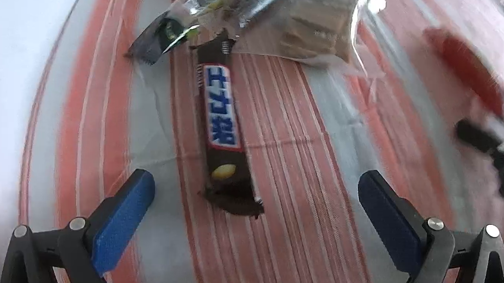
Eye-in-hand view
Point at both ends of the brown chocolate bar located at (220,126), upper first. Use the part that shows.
(212,31) and (233,220)

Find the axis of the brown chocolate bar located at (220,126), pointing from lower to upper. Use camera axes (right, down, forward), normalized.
[-0.15, -0.94, 0.31]

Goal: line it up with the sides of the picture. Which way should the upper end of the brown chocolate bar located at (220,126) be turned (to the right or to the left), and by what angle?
Turn it 6 degrees right.

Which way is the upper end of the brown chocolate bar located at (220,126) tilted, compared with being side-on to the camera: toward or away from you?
Away.

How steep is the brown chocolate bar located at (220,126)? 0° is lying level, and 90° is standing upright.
2 degrees.

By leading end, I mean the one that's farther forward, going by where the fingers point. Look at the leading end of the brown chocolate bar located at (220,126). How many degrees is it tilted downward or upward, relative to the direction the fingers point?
47 degrees up.

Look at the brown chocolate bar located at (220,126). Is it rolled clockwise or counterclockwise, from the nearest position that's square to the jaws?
CCW.

